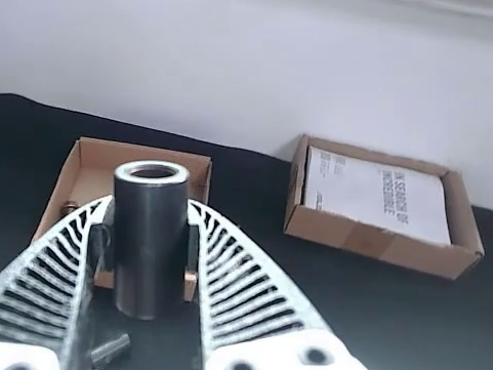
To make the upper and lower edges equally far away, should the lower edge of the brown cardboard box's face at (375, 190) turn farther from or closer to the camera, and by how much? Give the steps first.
Normal (right, down, forward): (0.18, -0.65, -0.73)
Result: Turn it 44° farther from the camera.
